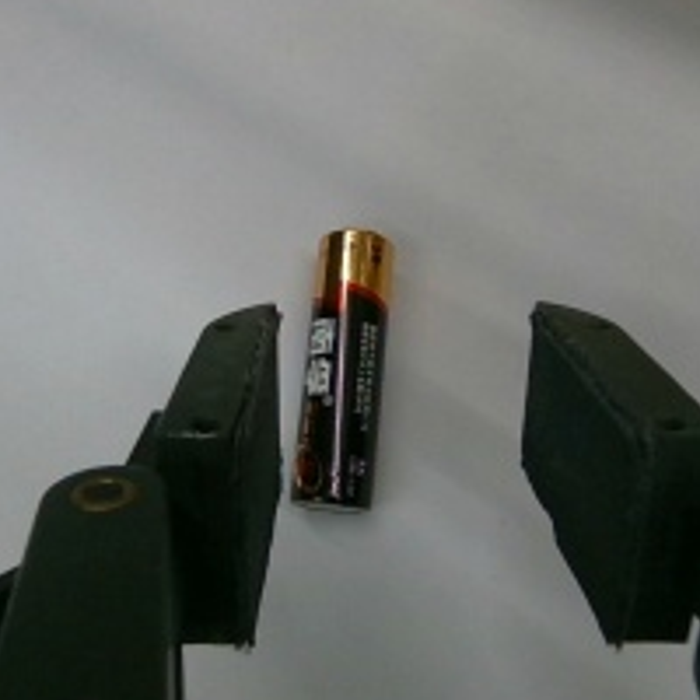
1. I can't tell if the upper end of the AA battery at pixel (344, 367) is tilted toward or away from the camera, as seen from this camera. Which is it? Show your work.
Ends: upper (355, 229); lower (332, 507)
Axis, lower to upper (right, down, forward): (0.08, -0.97, 0.24)
Result: Away.
